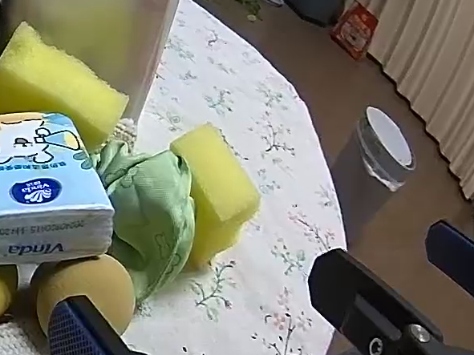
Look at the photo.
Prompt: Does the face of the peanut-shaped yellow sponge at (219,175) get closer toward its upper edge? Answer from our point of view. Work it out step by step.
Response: Normal (right, down, forward): (0.22, -0.53, -0.82)
Result: No.

